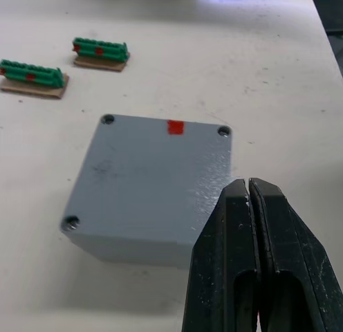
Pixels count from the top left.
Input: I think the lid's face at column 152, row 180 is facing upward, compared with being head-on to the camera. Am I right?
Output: yep
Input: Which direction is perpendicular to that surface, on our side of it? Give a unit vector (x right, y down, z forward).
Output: x=-0.07, y=-0.51, z=-0.86
